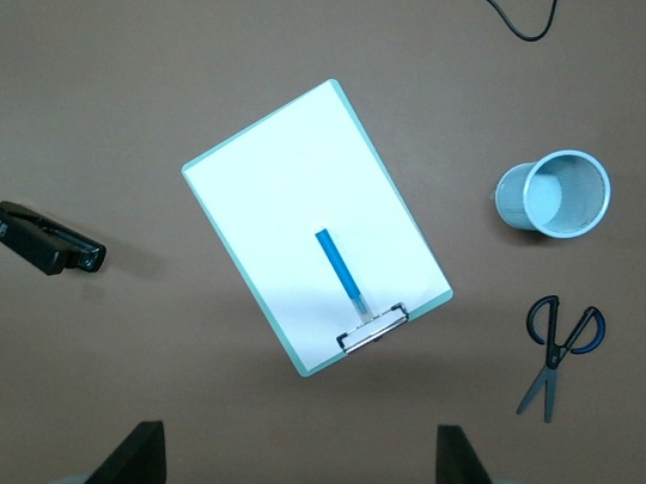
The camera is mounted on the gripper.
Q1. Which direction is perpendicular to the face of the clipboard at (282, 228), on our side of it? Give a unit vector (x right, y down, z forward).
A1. [-0.07, 0.03, -1.00]

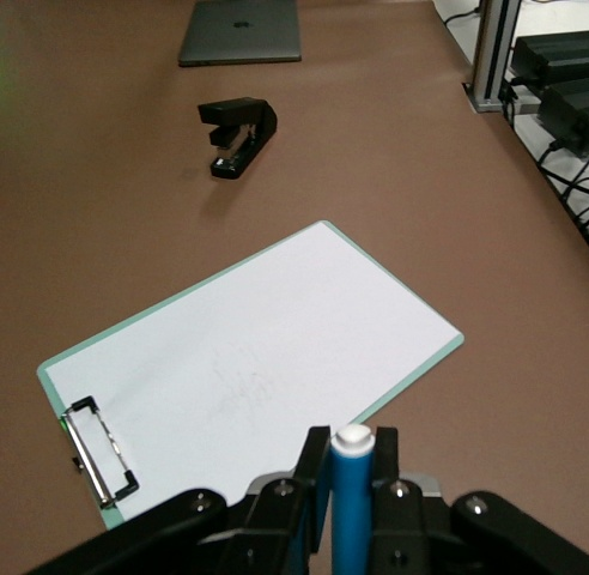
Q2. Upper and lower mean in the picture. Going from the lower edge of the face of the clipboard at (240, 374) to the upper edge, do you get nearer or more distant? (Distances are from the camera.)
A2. more distant

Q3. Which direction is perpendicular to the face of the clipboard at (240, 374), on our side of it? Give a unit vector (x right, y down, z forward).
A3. [-0.11, -0.68, -0.73]

